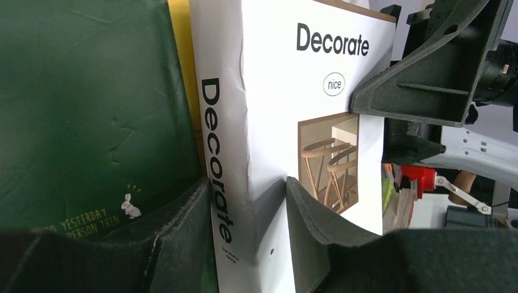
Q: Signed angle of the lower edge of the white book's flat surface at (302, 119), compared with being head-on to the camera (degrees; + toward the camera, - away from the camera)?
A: -5
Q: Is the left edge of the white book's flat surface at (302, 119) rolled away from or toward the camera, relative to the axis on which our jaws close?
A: toward the camera
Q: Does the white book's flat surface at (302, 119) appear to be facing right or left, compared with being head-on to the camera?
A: right
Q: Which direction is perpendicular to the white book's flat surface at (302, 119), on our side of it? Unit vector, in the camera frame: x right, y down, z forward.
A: (0.68, 0.12, -0.72)
